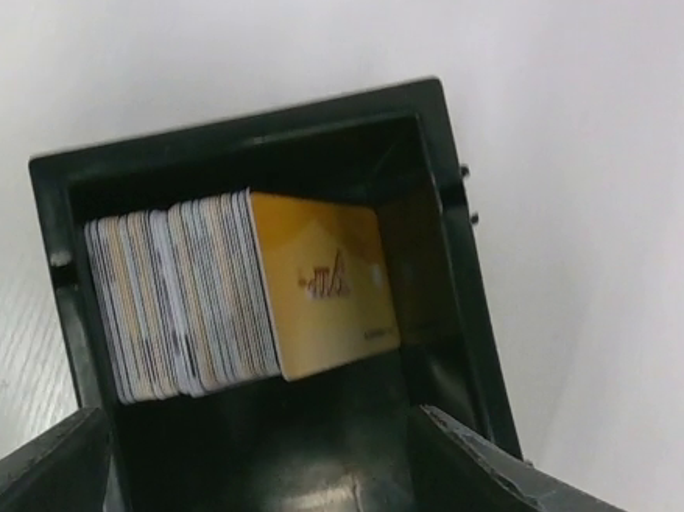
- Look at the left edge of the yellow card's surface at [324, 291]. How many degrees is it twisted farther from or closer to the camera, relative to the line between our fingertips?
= 52° closer
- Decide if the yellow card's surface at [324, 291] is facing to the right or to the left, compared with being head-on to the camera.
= right
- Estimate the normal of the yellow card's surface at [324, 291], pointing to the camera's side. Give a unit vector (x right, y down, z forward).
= [0.85, -0.17, -0.49]
